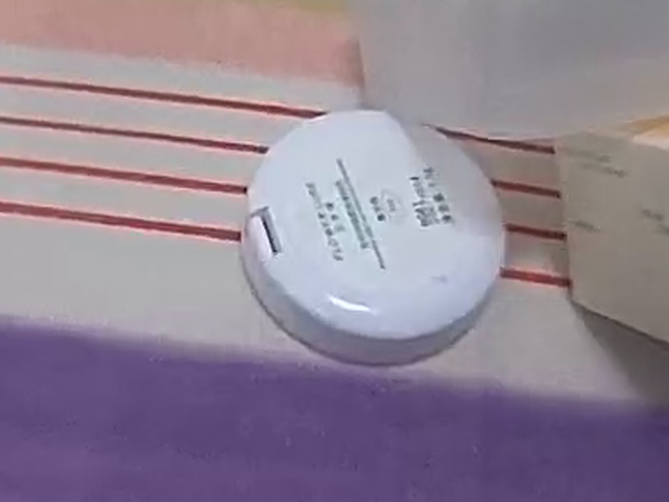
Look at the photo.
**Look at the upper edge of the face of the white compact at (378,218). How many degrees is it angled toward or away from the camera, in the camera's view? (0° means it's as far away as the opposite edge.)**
Away from the camera by 32 degrees

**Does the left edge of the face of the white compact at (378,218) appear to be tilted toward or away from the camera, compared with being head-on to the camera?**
Toward the camera

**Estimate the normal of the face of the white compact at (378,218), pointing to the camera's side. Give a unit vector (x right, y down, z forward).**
x=0.17, y=-0.49, z=-0.85

